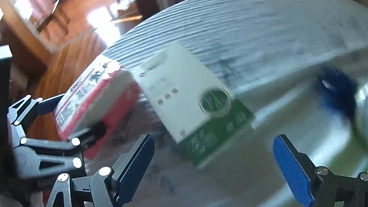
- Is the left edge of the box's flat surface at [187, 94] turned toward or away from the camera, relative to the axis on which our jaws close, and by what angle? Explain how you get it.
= Normal (right, down, forward): (-0.22, -0.38, -0.90)
Line between the fingertips: (0.98, 0.01, -0.18)
Result: away from the camera by 3°
